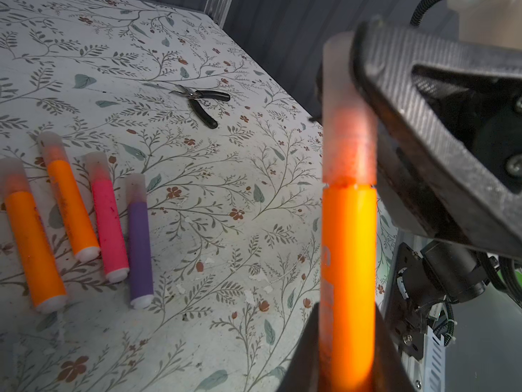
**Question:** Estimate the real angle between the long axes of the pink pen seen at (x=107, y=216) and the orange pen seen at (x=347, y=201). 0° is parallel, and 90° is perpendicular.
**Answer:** 37°

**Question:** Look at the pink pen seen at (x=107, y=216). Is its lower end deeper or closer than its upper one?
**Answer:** Closer

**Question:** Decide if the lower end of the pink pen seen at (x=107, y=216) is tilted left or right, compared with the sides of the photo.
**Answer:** Right

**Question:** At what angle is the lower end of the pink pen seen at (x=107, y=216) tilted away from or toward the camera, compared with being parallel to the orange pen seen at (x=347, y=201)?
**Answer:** Toward by 36°

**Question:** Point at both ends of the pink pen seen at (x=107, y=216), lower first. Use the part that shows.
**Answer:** (x=119, y=281) and (x=96, y=151)

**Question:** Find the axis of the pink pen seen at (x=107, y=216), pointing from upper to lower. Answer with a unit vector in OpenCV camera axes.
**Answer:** (0.38, 0.80, -0.47)

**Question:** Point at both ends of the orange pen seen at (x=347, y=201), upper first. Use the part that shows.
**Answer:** (x=343, y=32) and (x=352, y=391)

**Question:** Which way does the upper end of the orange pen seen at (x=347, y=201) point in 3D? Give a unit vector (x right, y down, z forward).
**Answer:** (-0.02, -1.00, -0.02)

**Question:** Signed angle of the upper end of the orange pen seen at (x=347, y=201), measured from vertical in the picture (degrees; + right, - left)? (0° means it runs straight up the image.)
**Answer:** -1

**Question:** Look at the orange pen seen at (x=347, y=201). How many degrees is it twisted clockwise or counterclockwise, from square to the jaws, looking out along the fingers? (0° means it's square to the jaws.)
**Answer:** Counterclockwise by 1°

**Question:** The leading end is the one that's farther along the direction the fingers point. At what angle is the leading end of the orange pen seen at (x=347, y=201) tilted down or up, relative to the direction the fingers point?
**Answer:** Up by 61°

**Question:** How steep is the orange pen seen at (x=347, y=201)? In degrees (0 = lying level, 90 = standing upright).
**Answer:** 36°

